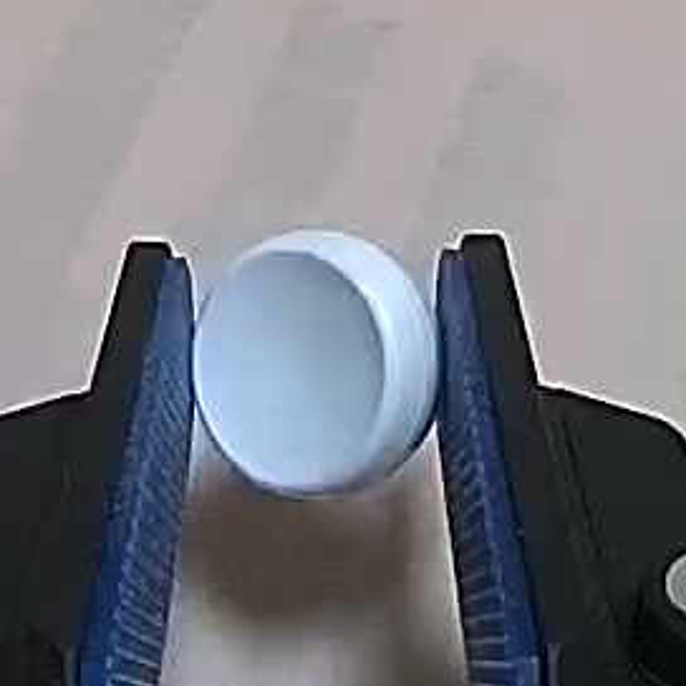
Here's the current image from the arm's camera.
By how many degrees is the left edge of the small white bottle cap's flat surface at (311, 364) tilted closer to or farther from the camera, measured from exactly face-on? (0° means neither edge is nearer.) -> 21 deg farther.
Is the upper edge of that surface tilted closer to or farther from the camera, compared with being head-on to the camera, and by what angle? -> 3 deg farther.
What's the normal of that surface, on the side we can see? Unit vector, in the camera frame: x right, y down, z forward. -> (-0.34, -0.07, -0.94)
